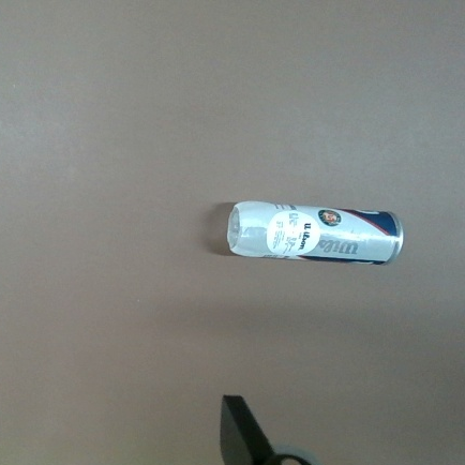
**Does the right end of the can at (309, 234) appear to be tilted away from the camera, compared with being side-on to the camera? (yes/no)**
yes

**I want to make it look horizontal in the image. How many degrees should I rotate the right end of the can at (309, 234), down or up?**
turn it up by 4 degrees

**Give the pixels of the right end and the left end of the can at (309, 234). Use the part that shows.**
(403, 241) and (227, 228)

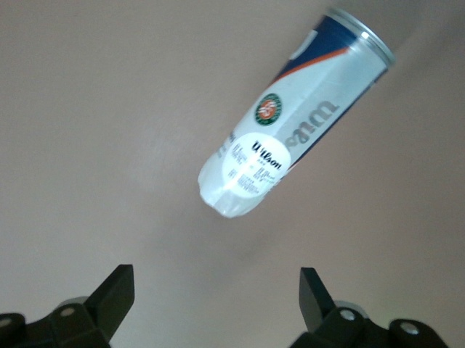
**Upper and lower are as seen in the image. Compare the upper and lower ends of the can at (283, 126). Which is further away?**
lower

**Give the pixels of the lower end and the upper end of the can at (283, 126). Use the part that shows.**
(212, 208) and (369, 28)

